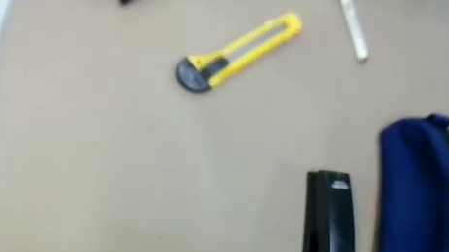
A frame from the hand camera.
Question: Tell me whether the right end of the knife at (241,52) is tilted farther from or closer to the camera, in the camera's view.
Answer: Farther from the camera.

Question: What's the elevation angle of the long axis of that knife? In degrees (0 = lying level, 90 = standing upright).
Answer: 3°.

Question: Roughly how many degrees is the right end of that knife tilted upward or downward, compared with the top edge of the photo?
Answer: Upward by 30°.

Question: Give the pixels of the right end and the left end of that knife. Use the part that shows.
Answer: (301,20) and (182,88)

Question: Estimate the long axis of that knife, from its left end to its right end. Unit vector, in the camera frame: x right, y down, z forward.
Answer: (0.76, -0.54, 0.37)

